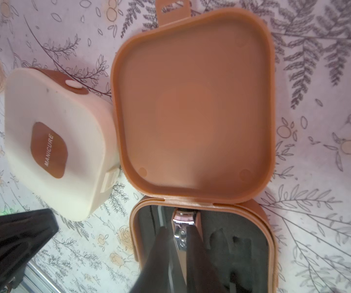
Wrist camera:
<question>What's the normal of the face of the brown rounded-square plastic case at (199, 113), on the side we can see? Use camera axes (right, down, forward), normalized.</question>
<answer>x=-0.31, y=0.18, z=-0.93</answer>
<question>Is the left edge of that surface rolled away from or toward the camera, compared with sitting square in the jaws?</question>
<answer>away from the camera</answer>
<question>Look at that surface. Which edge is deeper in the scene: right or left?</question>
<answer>the left edge</answer>
